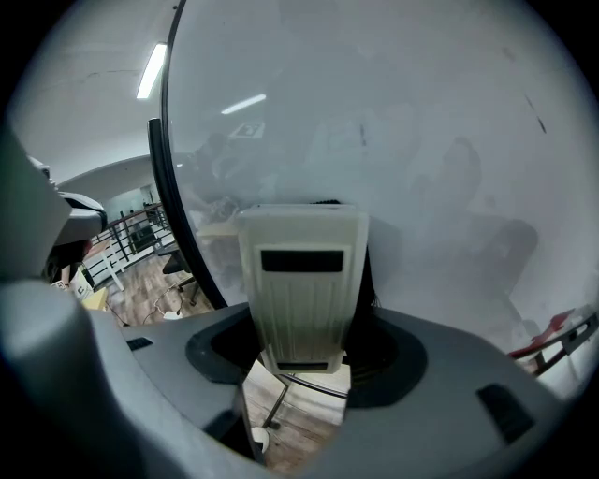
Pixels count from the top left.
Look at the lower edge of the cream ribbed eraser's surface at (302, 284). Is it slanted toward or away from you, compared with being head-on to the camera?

Away

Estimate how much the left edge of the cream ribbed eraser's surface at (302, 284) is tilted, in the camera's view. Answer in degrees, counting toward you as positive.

0

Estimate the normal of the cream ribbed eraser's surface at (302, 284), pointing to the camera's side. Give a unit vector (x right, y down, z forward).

x=-0.02, y=0.27, z=-0.96

